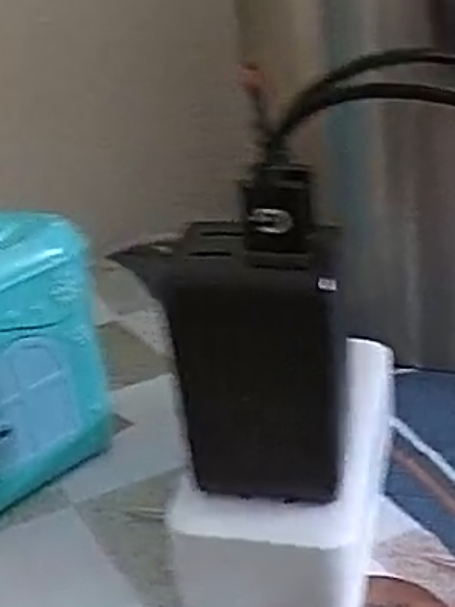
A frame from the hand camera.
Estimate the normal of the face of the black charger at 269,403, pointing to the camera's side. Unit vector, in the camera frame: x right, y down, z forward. [-0.15, 0.44, -0.88]
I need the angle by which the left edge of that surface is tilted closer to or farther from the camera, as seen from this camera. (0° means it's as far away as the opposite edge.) 9° farther from the camera
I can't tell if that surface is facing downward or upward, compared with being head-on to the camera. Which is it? downward
